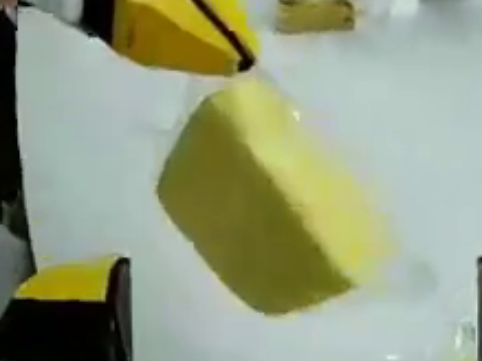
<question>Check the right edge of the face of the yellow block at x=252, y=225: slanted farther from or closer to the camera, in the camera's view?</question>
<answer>Closer</answer>
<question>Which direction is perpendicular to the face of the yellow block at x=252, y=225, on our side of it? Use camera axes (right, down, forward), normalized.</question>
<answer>(-0.66, 0.38, -0.64)</answer>
